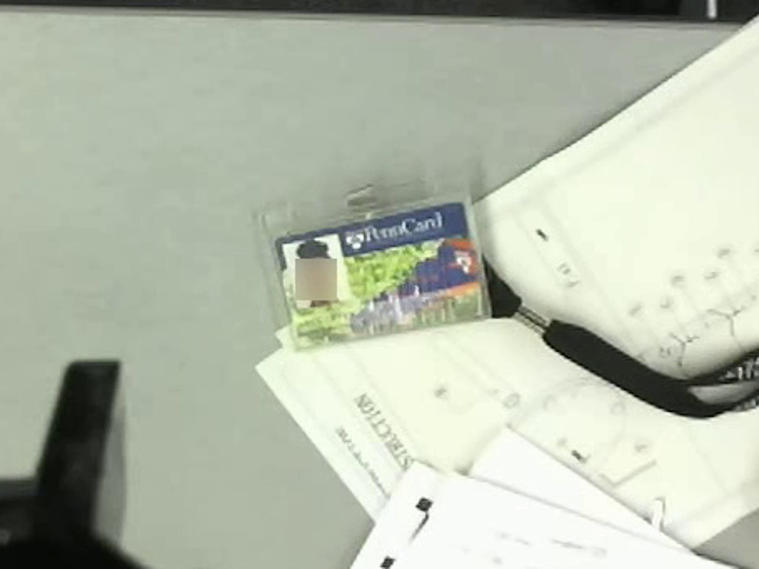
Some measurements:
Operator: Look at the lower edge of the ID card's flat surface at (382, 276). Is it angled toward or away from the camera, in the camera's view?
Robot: Away from the camera
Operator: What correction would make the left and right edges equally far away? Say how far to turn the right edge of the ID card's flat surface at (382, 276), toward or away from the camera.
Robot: Turn it toward the camera by 4°
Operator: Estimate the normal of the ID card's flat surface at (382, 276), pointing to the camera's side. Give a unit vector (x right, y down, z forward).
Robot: x=0.06, y=0.34, z=-0.94
